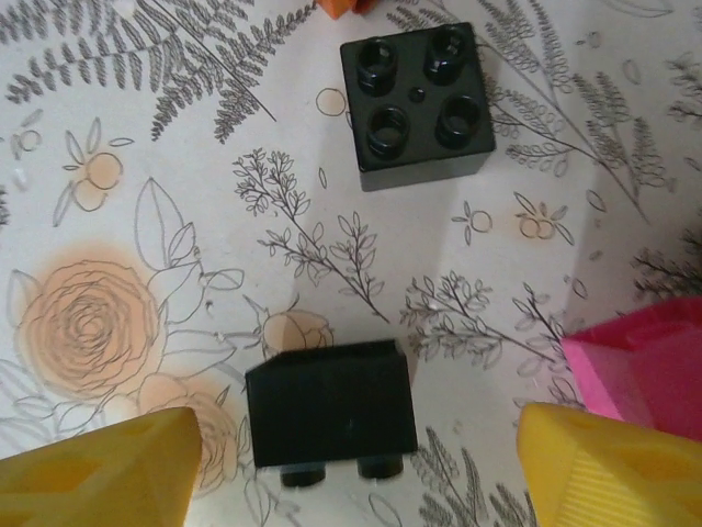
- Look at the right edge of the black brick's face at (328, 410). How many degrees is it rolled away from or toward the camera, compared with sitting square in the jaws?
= 3 deg toward the camera
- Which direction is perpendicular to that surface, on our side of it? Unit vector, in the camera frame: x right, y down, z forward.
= [-0.06, -0.06, -1.00]
